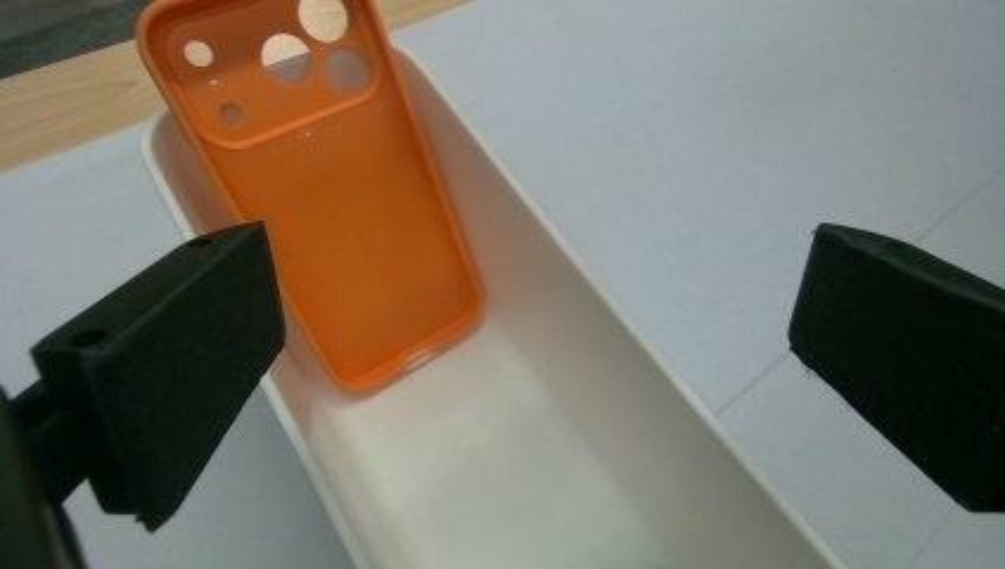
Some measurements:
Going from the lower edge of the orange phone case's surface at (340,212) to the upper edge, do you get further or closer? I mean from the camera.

Closer.

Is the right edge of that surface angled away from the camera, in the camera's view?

Yes.

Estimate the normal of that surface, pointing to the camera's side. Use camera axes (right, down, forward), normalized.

x=0.43, y=0.31, z=-0.85

